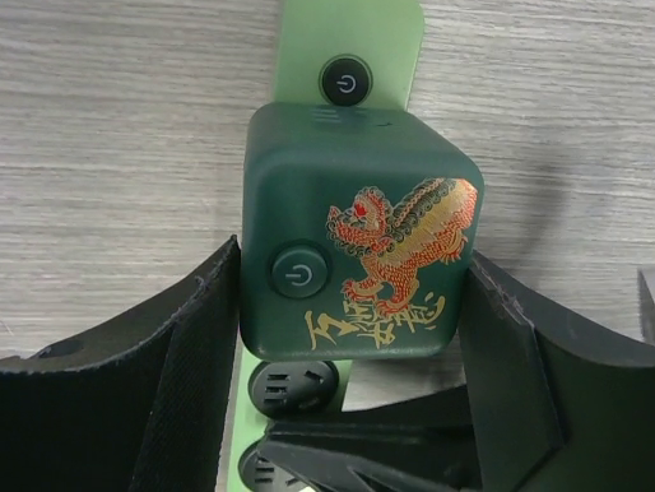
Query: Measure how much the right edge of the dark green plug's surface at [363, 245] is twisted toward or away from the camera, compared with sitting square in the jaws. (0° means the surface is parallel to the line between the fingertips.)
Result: 6 degrees away
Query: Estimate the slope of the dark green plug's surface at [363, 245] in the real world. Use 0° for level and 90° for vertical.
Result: 5 degrees
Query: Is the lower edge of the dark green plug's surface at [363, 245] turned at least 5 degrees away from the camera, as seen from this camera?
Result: yep
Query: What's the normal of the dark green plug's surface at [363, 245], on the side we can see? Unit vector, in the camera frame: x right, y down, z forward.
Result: (0.04, 0.39, -0.92)
